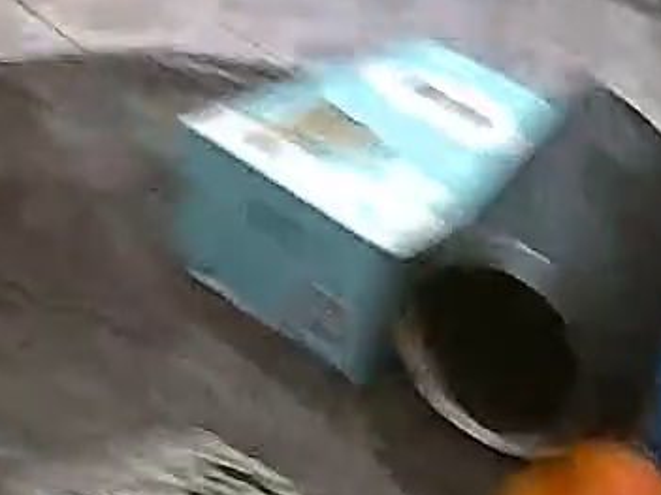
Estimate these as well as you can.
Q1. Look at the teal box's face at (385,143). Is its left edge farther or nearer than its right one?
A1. nearer

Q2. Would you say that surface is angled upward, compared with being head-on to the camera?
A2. yes

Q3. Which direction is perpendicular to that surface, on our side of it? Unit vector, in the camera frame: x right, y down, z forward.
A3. (0.17, -0.79, -0.58)

